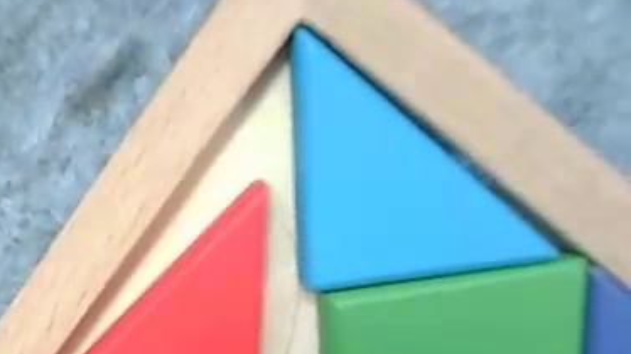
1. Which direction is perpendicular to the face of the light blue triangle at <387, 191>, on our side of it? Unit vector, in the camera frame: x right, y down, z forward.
x=0.17, y=0.08, z=-0.98
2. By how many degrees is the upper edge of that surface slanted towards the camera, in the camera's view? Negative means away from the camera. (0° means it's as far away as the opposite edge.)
6
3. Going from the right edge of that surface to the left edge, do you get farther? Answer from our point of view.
No
